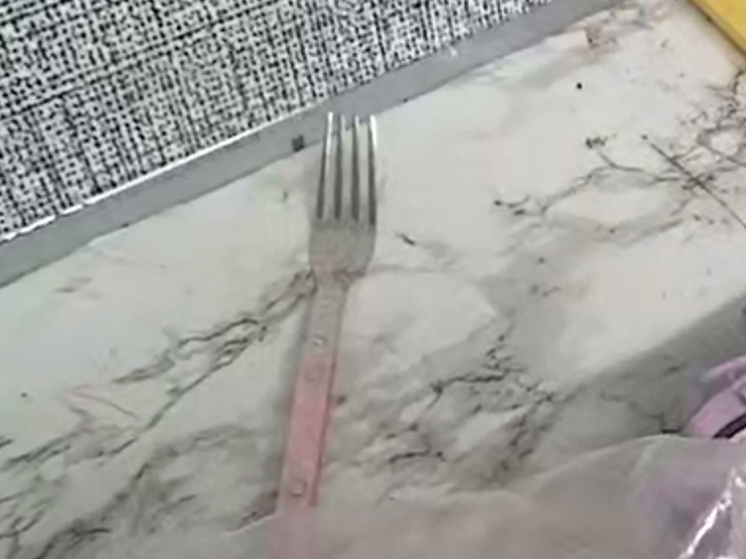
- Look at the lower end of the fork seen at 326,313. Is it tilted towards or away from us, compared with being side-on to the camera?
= towards
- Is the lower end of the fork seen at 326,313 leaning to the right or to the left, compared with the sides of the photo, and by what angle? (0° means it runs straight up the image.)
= 10 degrees left
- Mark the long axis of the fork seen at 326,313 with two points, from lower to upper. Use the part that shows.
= 290,510 and 362,116
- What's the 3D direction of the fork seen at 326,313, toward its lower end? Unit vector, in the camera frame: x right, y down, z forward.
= [-0.14, 0.77, -0.62]
